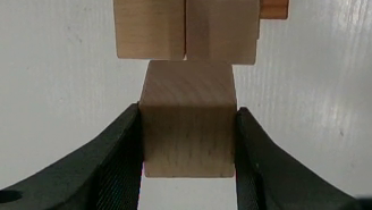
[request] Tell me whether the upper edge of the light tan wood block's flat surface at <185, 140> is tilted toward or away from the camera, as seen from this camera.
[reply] Toward the camera
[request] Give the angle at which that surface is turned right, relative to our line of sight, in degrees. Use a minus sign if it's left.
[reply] -4
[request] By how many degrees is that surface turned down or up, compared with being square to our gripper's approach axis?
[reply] Up by 26°
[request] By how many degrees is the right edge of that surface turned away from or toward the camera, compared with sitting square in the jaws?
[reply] 0°
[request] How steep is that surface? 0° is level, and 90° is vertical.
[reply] 3°
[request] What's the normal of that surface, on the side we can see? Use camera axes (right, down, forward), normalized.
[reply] [-0.05, 0.50, -0.86]
